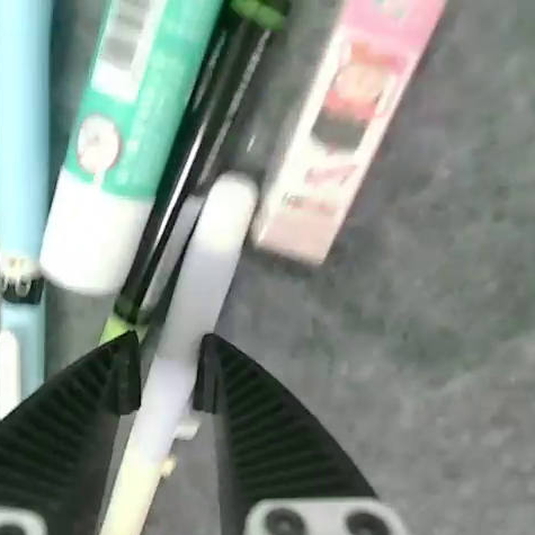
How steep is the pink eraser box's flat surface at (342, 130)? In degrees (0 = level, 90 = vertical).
1 degree
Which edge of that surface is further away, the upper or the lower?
the lower edge
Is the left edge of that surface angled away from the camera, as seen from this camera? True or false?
false
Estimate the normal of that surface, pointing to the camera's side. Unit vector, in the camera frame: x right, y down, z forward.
(0.15, 0.43, -0.89)
